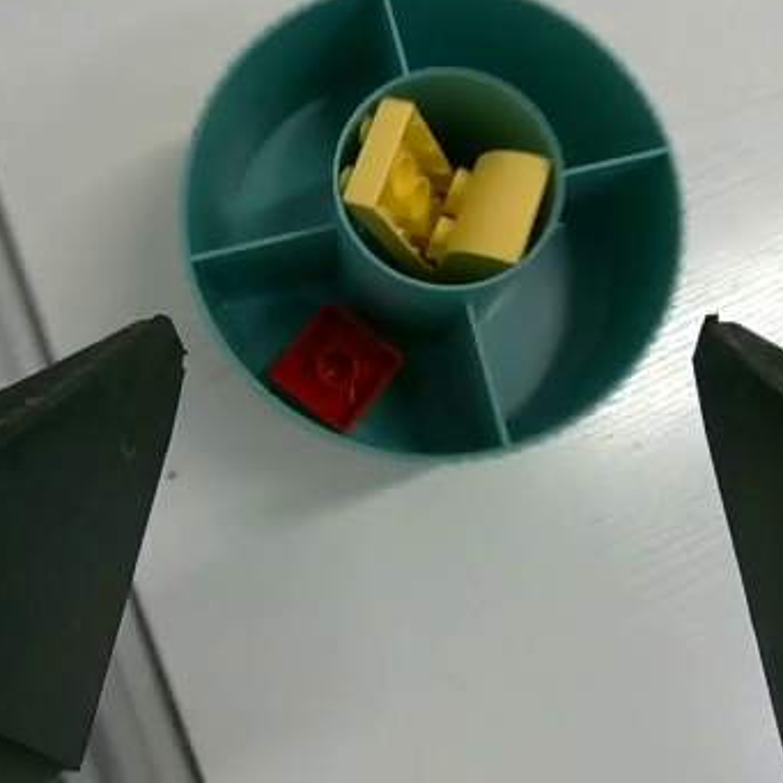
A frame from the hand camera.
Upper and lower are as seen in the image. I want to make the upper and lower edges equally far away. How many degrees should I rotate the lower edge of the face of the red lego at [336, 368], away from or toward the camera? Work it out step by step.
Normal (right, down, forward): x=0.15, y=-0.13, z=-0.98
Result: turn it 9 deg away from the camera

